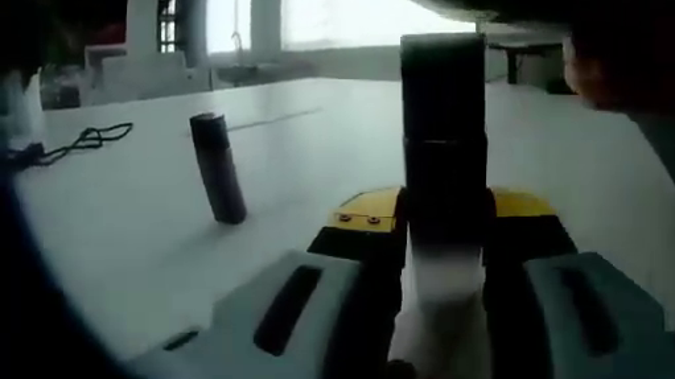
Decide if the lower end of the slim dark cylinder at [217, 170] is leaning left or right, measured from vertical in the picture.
Right
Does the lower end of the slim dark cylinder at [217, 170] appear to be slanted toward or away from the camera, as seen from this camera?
Away from the camera
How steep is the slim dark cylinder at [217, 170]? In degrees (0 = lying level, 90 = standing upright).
80°
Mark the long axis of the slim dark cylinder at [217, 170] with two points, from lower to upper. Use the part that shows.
[234, 224] and [206, 114]
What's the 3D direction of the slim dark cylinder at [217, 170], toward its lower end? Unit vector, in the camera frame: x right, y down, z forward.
(0.03, 0.80, 0.59)
